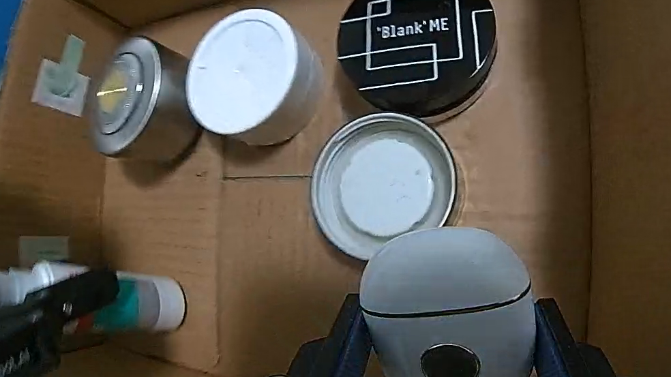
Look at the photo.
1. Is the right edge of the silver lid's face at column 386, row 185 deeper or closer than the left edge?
Closer.
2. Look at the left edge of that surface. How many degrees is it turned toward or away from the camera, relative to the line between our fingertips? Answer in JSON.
{"direction": "away", "degrees": 5}
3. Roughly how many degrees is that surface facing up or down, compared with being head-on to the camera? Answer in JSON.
{"direction": "up", "degrees": 4}
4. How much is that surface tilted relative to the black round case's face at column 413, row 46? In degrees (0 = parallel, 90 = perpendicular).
4°.
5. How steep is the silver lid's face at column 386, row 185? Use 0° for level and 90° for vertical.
1°.
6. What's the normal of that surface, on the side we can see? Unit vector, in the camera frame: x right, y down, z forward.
(-0.34, -0.06, -0.94)
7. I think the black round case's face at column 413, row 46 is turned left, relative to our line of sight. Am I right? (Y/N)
Y
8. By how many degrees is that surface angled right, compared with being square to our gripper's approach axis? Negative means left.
-9
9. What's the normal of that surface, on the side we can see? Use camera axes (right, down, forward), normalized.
(-0.40, -0.06, -0.91)
